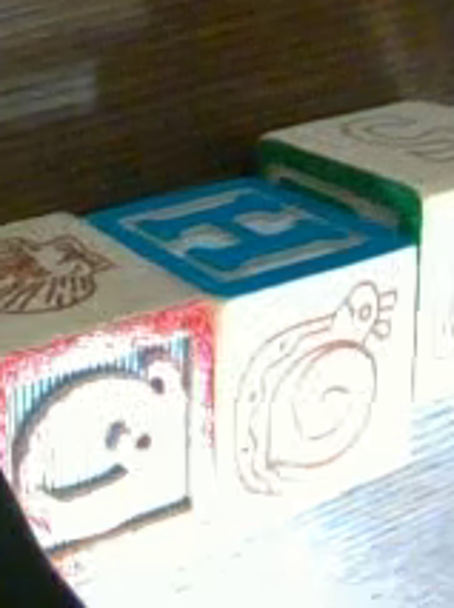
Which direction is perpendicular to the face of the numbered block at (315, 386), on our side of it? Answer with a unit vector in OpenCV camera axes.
[0.62, 0.32, -0.71]

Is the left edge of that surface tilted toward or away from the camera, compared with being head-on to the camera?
Toward.

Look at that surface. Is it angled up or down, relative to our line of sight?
Down.

